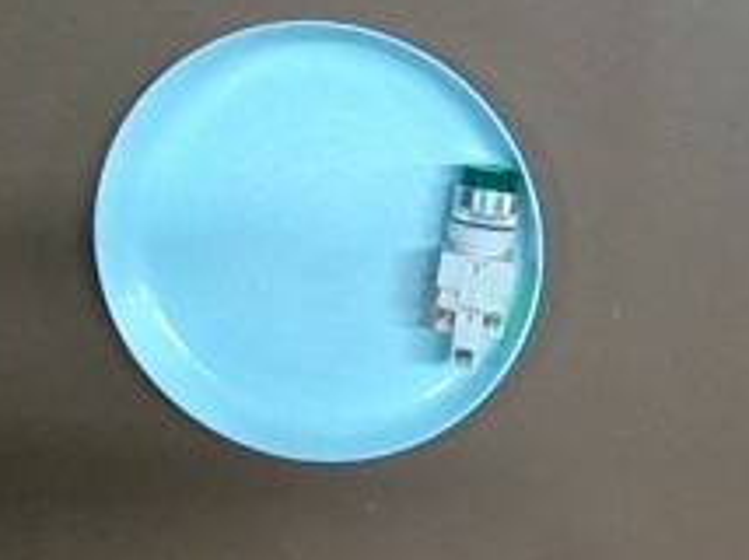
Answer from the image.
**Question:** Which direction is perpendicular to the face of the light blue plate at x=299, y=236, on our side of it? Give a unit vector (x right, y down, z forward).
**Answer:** (-0.12, 0.21, -0.97)

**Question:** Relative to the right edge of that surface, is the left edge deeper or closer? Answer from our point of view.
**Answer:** Deeper.

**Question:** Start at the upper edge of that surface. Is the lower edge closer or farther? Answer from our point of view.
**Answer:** Farther.

